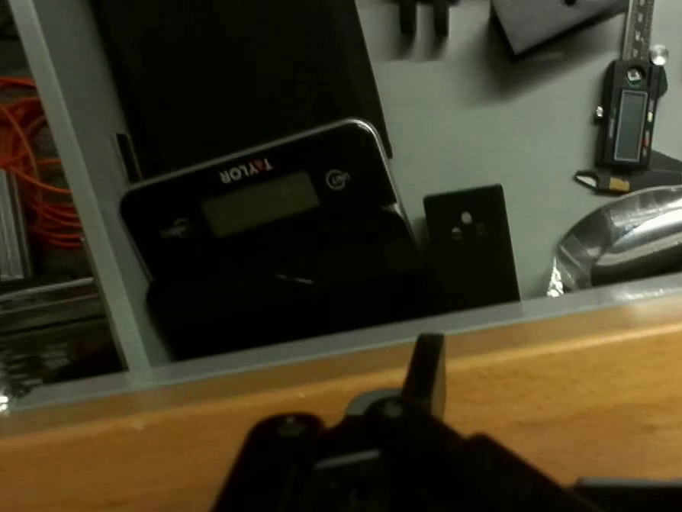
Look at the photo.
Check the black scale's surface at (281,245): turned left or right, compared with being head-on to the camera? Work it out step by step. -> Normal (right, down, forward): (-0.18, 0.12, -0.98)
Result: Left.
